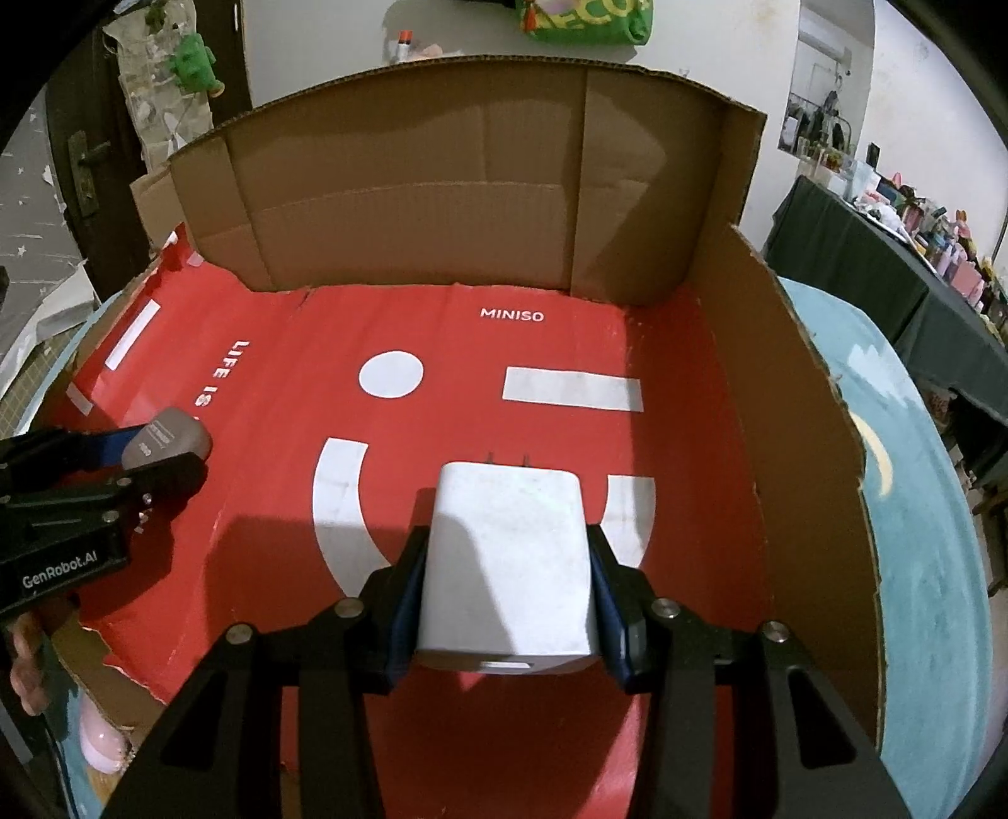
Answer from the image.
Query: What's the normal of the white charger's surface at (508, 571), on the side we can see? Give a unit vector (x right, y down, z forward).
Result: (0.13, -0.76, -0.64)
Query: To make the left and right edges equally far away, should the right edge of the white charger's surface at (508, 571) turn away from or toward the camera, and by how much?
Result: turn it toward the camera by 9 degrees
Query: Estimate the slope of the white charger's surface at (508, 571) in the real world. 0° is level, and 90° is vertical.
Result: 11 degrees
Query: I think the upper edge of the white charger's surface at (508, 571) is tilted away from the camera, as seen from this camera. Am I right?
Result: yes
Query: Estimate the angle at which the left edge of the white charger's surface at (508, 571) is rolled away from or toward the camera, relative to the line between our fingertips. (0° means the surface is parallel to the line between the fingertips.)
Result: toward the camera by 7 degrees
